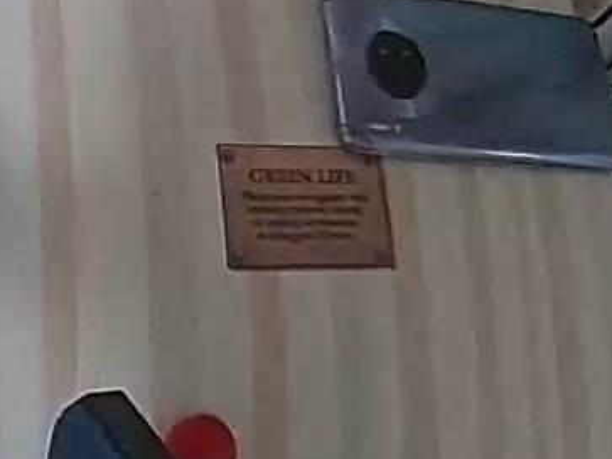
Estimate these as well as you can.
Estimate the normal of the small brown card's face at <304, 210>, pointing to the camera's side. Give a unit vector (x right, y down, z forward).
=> [0.41, -0.31, -0.86]
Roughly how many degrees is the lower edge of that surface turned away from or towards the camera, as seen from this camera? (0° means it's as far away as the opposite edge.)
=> Towards by 21 degrees.
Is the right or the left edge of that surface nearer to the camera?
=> Left.
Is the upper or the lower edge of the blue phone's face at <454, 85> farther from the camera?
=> Upper.
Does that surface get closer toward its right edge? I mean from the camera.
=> No.
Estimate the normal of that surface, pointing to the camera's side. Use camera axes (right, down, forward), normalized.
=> [0.42, -0.30, -0.86]
